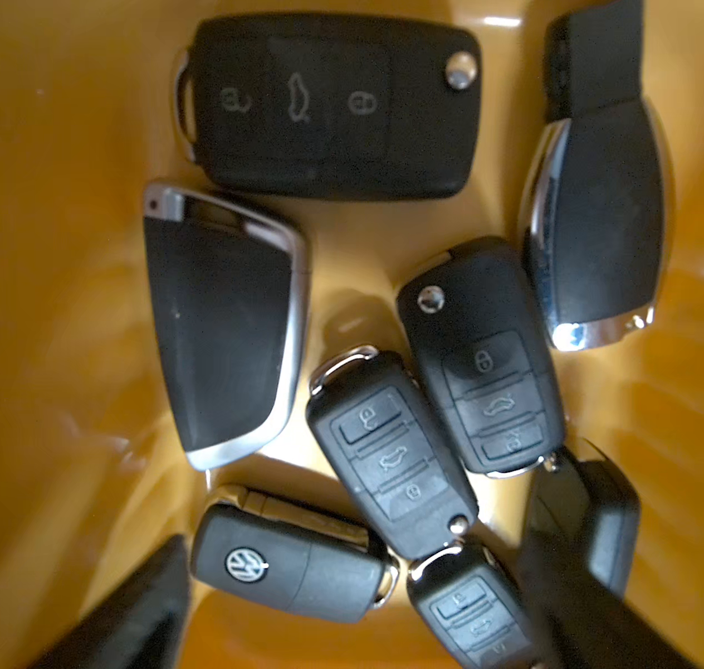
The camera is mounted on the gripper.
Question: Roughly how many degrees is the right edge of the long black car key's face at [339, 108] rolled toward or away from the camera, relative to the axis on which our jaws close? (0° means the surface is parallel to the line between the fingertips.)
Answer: 4° away from the camera

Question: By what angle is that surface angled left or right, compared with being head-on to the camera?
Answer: 3° right

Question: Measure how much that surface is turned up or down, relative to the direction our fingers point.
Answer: 11° up

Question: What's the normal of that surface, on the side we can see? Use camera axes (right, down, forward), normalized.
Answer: (0.07, 0.27, -0.96)

